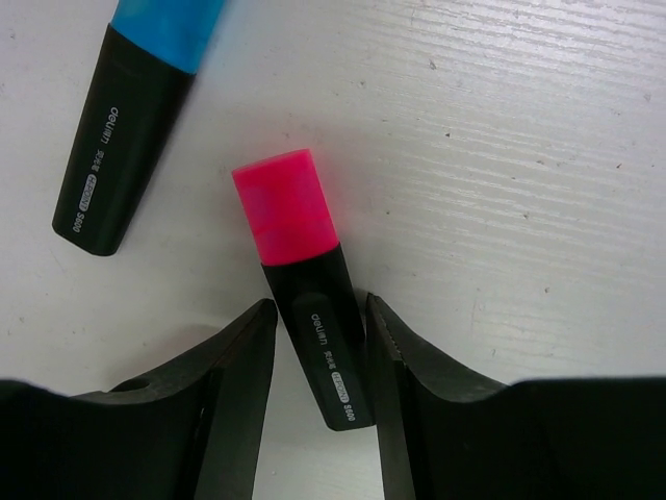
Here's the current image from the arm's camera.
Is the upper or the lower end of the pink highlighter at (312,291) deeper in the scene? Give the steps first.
Ends: upper (273,157); lower (353,430)
Axis, lower to upper (right, down, forward): [-0.25, -0.92, -0.31]
Result: Lower
